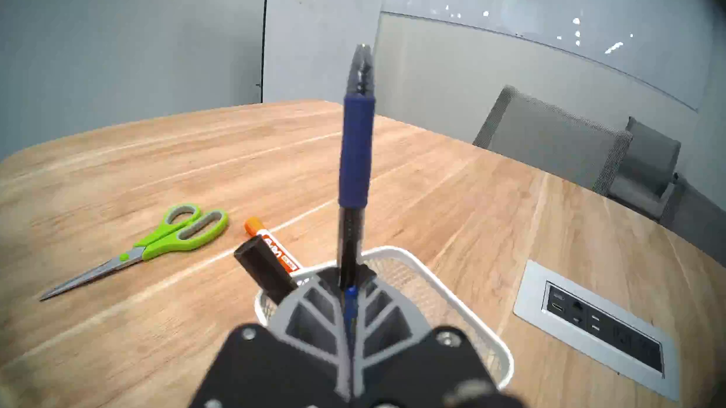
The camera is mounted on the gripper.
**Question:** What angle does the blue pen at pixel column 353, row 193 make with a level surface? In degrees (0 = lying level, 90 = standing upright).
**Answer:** 76 degrees

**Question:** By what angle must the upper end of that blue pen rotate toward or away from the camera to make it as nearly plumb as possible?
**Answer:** turn it toward the camera by 11 degrees

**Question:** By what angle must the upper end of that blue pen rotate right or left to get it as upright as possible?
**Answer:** turn it right by 7 degrees

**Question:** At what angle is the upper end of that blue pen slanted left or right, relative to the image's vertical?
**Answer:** right by 4 degrees

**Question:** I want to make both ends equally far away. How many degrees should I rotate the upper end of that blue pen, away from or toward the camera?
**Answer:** turn it away from the camera by 23 degrees

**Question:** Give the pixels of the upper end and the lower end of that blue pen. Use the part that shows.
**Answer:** column 362, row 44 and column 344, row 340

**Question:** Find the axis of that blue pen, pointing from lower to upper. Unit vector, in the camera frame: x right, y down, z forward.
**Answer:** (0.07, -0.94, -0.33)

